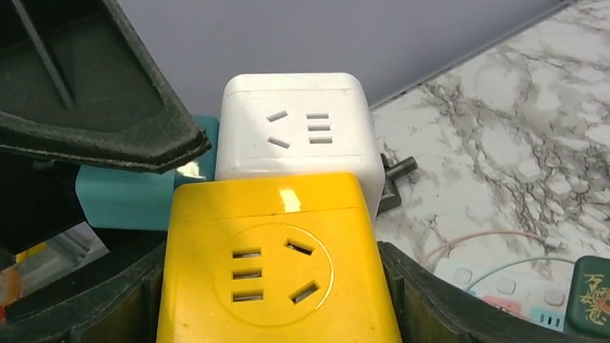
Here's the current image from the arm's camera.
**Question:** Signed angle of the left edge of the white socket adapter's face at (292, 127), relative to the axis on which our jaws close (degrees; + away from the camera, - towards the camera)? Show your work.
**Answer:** Normal (right, down, forward): x=0.04, y=-0.67, z=-0.74
Line between the fingertips: x=1.00, y=-0.01, z=0.01
Result: -2

